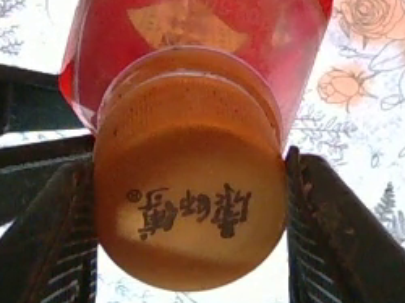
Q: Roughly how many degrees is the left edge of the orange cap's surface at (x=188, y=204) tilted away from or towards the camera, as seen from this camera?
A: 2° towards
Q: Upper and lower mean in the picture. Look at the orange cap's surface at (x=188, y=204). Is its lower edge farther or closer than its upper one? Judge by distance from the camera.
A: Farther
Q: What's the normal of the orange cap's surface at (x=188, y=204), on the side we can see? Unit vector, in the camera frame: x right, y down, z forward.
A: [0.05, 0.44, -0.90]
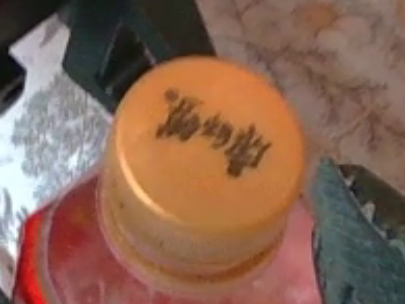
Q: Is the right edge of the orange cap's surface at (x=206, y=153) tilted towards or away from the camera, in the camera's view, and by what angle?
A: 5° away
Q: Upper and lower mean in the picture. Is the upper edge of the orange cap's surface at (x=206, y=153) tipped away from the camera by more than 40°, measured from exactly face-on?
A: No
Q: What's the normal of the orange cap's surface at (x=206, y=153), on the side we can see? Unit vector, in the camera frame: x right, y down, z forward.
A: [0.08, -0.34, -0.94]
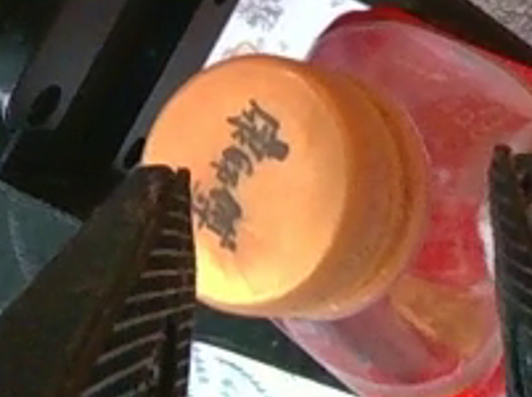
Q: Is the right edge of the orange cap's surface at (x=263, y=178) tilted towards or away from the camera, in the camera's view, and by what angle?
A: 24° towards
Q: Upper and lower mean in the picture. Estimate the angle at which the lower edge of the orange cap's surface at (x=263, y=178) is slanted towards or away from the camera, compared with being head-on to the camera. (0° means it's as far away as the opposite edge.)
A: 1° away
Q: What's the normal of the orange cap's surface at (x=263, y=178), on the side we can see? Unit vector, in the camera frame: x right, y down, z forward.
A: [-0.41, 0.03, -0.91]
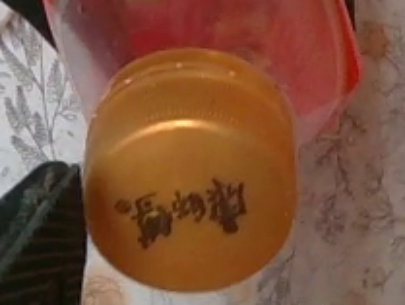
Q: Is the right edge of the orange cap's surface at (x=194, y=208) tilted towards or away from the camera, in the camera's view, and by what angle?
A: 1° away
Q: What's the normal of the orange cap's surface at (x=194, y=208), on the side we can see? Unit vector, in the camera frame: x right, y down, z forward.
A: [0.02, 0.53, -0.85]
